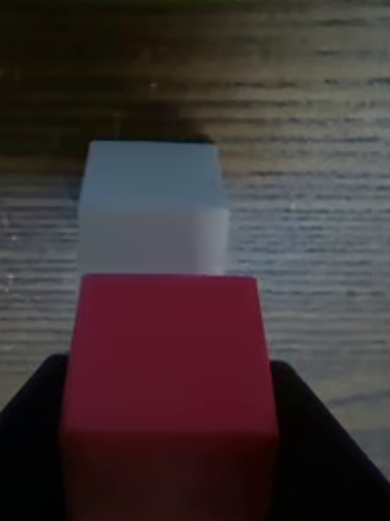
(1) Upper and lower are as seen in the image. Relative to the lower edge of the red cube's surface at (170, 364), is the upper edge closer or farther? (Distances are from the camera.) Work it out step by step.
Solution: Normal (right, down, forward): (0.08, -0.68, -0.73)
Result: farther
